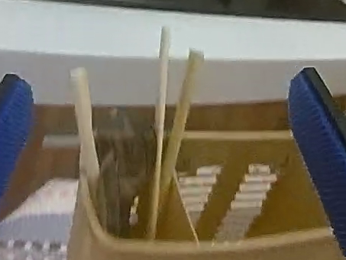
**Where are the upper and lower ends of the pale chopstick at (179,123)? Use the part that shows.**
(196,50) and (161,196)

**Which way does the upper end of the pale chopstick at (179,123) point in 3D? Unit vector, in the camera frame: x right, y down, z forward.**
(0.22, -0.94, -0.25)

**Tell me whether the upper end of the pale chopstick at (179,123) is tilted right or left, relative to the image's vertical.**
right

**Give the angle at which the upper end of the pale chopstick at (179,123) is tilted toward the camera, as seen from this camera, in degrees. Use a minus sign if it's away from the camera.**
14

